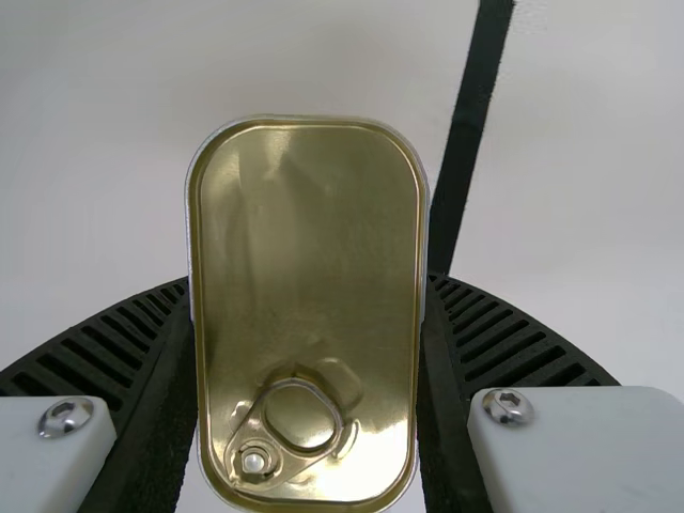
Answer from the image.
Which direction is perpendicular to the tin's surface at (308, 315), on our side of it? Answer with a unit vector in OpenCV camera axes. x=0.00, y=0.06, z=-1.00
